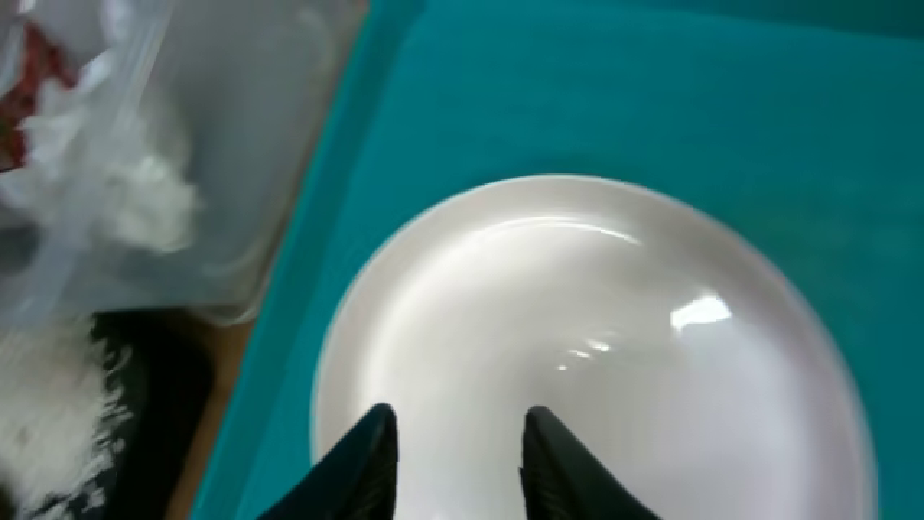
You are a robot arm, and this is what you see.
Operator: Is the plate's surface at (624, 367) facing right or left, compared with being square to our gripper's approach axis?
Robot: Left.
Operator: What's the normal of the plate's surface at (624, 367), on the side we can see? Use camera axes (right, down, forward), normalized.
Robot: (-0.34, -0.10, -0.94)
